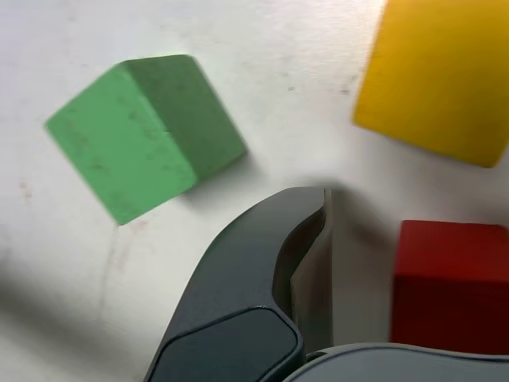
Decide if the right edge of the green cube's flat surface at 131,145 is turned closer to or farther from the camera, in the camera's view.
Closer.
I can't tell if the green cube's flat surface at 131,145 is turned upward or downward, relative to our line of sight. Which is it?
Down.
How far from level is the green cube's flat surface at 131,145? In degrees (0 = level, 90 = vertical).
2°.
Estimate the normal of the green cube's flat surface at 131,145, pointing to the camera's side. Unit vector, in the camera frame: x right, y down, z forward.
[-0.38, 0.34, -0.86]
